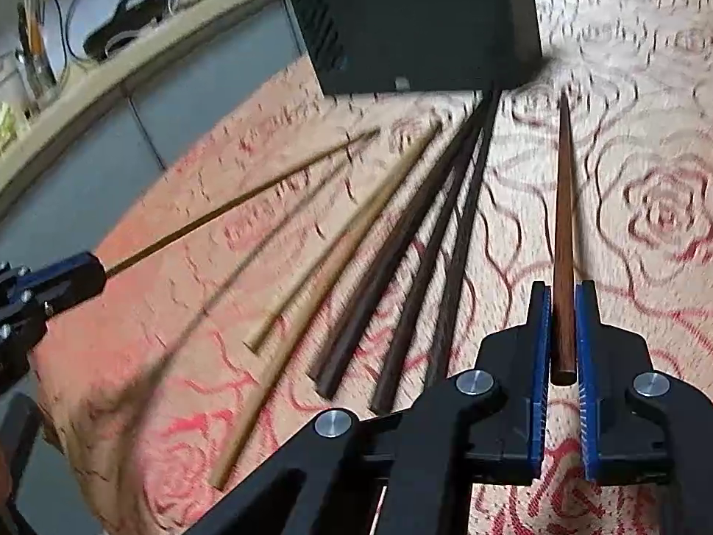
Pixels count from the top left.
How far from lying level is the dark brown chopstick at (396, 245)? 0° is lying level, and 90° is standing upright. 1 degree
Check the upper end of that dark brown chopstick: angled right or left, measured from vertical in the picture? Right
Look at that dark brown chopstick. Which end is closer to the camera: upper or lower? Lower
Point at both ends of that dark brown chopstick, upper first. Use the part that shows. (484, 100) and (318, 394)
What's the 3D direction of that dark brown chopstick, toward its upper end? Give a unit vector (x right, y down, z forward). [0.46, -0.73, 0.51]
